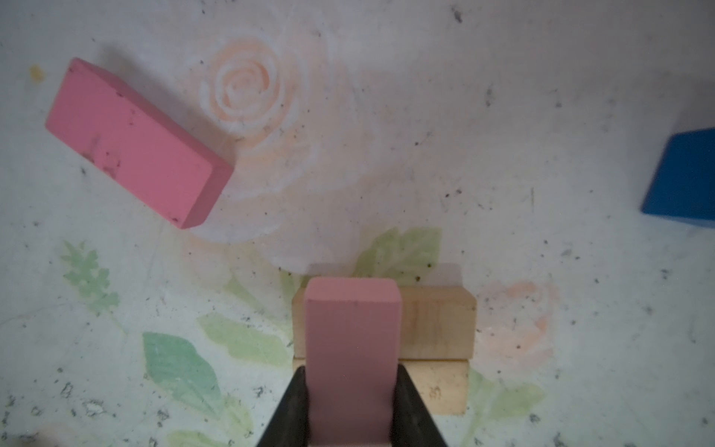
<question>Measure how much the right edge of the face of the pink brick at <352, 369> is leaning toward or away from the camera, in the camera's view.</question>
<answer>2 degrees toward</answer>
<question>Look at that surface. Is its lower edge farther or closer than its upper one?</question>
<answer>farther</answer>
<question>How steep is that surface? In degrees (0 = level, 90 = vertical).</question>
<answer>4 degrees</answer>
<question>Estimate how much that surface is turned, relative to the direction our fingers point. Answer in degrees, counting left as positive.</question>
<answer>2</answer>
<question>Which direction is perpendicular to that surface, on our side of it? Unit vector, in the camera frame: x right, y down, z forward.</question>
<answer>[0.00, 0.21, -0.98]</answer>
